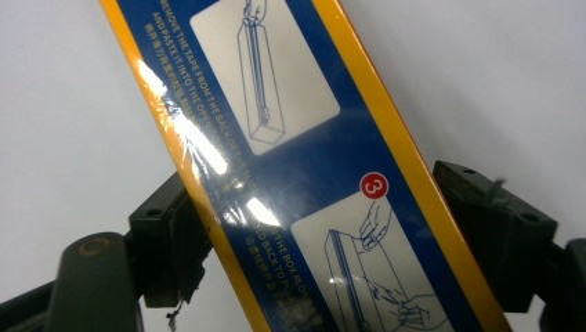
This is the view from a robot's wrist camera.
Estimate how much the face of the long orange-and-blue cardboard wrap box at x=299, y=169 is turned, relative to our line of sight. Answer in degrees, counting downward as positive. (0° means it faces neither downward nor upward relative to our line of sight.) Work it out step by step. Normal (right, down, forward): (-0.11, 0.04, -0.99)
Result: 3
